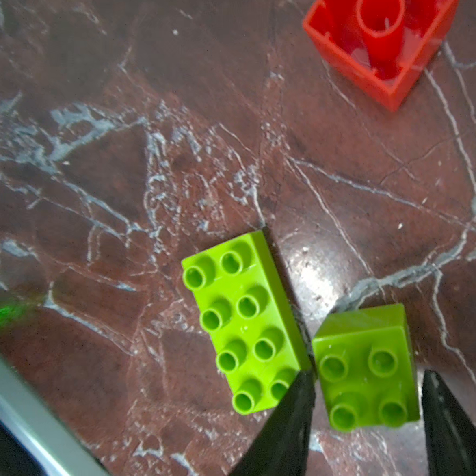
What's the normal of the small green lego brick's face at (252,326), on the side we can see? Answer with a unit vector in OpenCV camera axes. (-0.51, 0.14, -0.85)
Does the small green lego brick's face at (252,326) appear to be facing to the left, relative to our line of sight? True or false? True
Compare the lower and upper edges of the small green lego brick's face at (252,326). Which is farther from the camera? Lower
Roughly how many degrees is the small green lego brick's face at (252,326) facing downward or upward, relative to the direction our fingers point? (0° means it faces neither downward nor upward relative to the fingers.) 20° up
